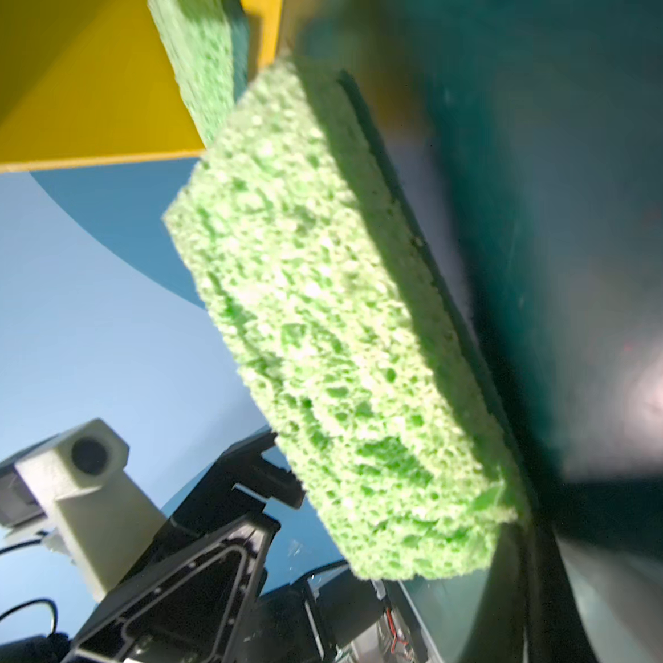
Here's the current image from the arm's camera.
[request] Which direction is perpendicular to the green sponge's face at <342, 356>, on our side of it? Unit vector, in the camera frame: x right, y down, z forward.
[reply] x=-0.69, y=0.32, z=-0.65
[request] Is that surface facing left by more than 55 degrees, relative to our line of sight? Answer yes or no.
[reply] No
